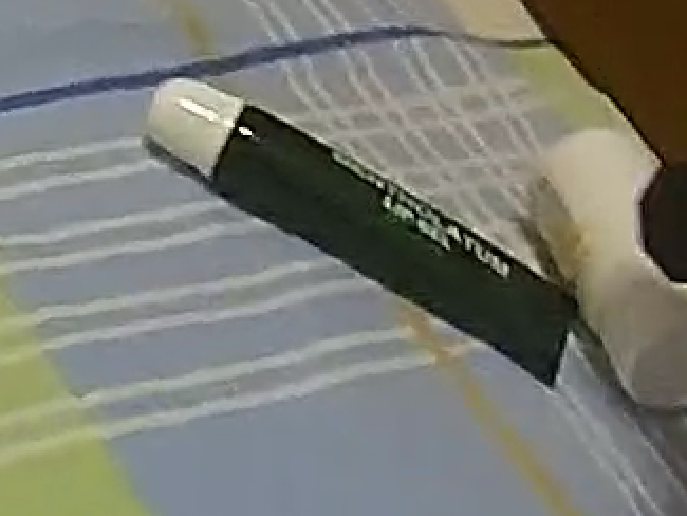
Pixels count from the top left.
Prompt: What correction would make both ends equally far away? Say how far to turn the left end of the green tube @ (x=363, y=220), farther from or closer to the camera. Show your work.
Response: Ends: left (x=147, y=103); right (x=571, y=350)
Axis, right to left (right, down, forward): [-0.87, -0.48, -0.05]
Result: turn it farther from the camera by 3°

